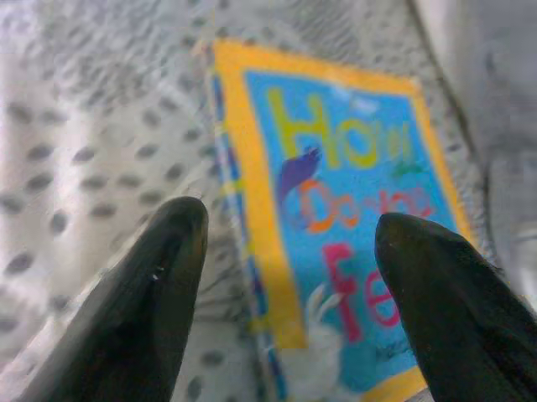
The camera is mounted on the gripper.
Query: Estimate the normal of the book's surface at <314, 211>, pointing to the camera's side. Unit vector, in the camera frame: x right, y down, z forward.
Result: x=0.44, y=-0.33, z=-0.84
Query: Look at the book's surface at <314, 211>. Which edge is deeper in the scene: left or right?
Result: the right edge
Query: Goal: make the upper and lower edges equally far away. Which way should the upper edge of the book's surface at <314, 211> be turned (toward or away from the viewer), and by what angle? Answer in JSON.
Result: {"turn": "toward", "degrees": 22}
